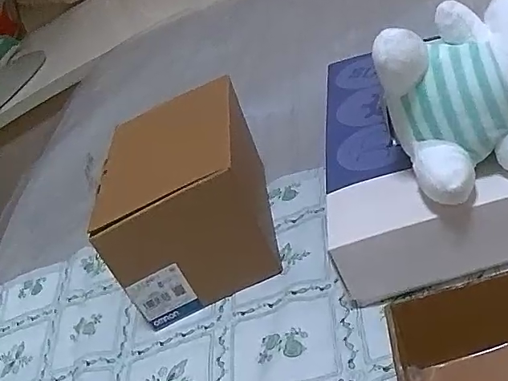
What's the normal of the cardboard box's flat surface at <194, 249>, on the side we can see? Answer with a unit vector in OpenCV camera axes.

(0.08, 0.51, -0.86)

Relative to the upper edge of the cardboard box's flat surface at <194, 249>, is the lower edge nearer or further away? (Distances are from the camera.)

Further away.

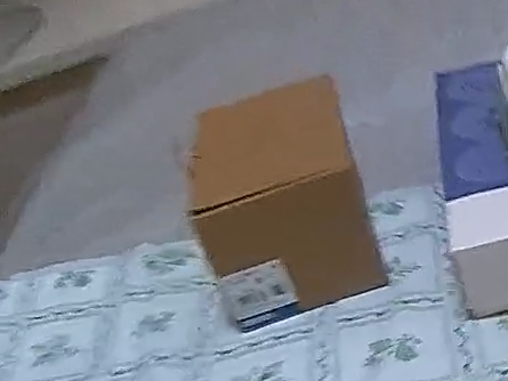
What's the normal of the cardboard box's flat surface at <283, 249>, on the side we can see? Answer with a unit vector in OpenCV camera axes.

(0.00, 0.46, -0.89)

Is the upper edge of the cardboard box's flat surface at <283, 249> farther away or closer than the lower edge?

Closer.

